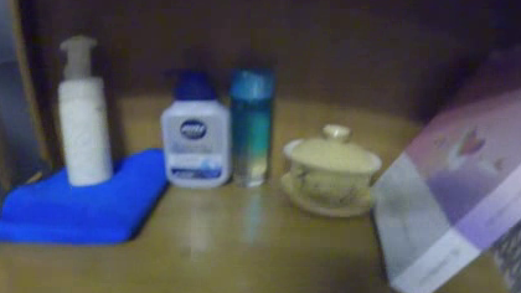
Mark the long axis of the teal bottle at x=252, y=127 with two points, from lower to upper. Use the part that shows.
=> x=251, y=187 and x=251, y=70
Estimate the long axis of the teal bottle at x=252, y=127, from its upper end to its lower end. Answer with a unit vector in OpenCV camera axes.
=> x=-0.03, y=0.93, z=0.38
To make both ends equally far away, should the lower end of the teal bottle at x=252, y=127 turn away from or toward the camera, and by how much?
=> Turn it 20° toward the camera
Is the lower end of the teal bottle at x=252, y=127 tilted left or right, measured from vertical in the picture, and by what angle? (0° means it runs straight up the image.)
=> 0°
